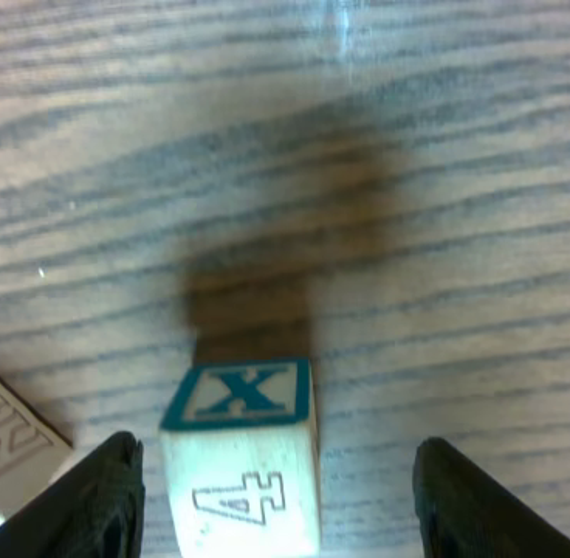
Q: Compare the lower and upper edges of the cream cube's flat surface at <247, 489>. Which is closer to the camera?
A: The upper edge.
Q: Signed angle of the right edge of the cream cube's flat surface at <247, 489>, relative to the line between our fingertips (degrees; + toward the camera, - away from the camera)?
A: 1
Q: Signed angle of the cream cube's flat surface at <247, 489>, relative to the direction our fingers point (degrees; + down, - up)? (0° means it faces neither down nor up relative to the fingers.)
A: -15
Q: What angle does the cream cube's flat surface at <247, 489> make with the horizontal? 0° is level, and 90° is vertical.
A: 6°.
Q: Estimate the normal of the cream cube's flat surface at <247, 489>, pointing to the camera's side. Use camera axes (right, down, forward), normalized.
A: [-0.03, 0.17, -0.99]
